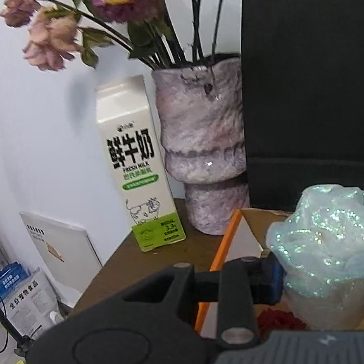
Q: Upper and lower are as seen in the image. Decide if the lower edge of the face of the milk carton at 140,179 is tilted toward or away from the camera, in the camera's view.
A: Away.
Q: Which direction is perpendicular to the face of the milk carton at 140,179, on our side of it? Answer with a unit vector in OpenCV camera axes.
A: (0.15, 0.40, -0.90)
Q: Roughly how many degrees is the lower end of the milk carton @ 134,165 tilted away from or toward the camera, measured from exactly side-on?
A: 20 degrees away.
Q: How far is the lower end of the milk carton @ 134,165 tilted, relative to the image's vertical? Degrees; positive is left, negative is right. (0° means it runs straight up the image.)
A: -17
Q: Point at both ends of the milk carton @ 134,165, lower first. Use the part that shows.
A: 164,247 and 115,81
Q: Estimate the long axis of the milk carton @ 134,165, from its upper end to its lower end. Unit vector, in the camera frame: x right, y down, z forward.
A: (0.25, 0.88, 0.40)
